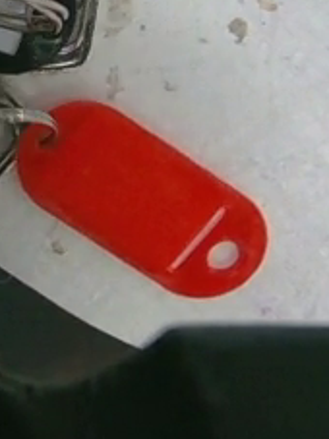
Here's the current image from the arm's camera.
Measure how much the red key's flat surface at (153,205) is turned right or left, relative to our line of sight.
17° right
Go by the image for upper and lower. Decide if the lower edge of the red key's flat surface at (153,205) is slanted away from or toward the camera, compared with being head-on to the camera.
away
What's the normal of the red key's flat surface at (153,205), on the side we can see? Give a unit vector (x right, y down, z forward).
[0.28, 0.39, -0.88]
